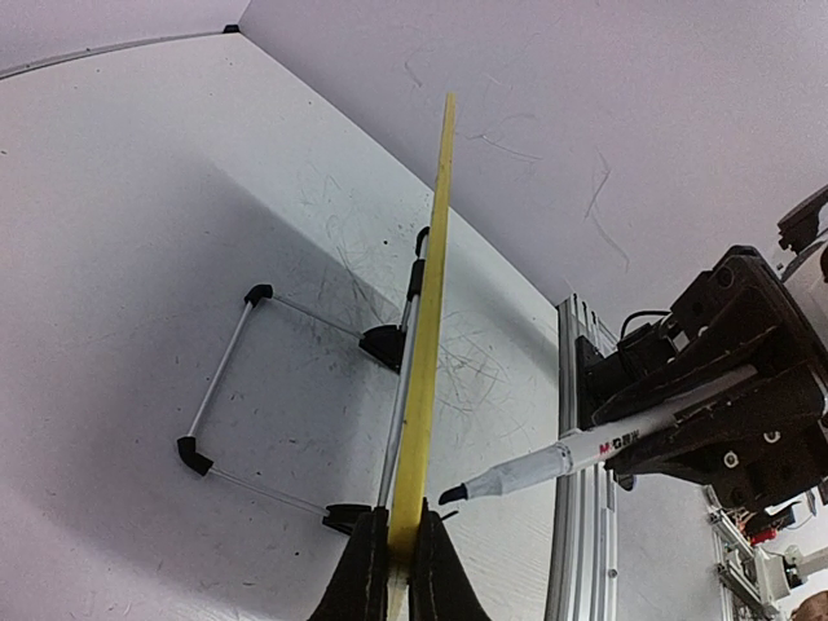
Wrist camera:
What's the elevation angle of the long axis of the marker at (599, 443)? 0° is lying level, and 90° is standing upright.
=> 39°
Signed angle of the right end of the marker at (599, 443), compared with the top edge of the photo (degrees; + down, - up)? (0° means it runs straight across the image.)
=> -23
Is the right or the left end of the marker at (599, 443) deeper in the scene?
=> right
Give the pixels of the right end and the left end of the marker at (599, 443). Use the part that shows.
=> (753, 368) and (438, 500)
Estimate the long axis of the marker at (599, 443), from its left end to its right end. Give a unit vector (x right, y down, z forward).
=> [0.96, -0.23, 0.16]
